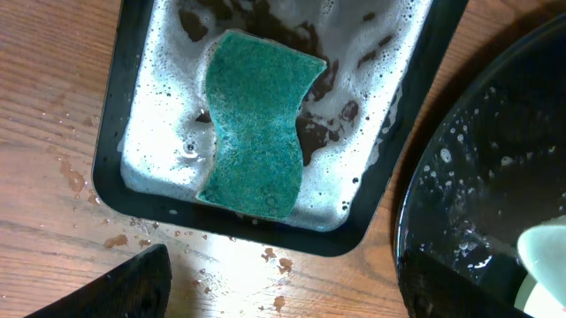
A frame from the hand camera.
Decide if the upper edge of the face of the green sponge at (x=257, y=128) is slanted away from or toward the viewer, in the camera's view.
Toward
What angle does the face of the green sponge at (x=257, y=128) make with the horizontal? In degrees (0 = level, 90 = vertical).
4°
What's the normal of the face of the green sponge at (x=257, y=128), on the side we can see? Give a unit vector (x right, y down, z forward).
[0.12, 0.25, -0.96]
